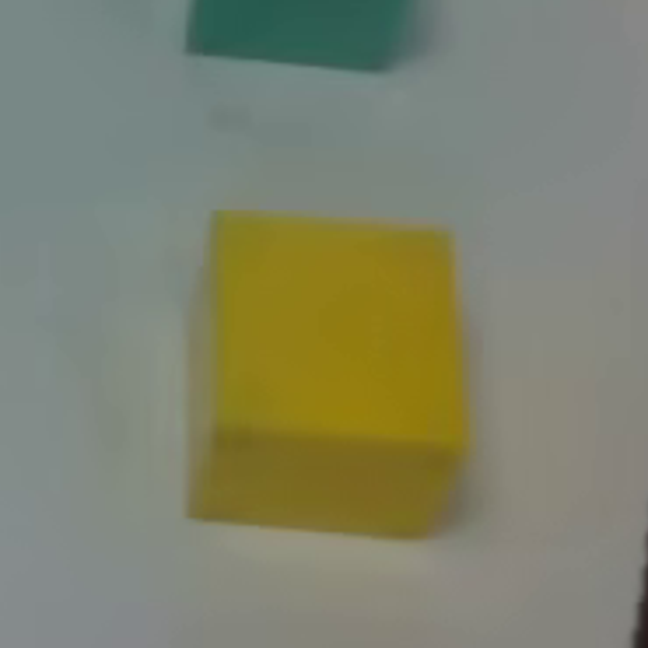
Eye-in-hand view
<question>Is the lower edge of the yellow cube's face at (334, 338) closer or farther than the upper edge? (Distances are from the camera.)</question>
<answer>closer</answer>
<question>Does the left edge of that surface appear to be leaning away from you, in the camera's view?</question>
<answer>nope</answer>
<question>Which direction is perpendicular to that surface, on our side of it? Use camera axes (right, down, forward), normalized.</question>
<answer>x=0.14, y=-0.43, z=-0.89</answer>
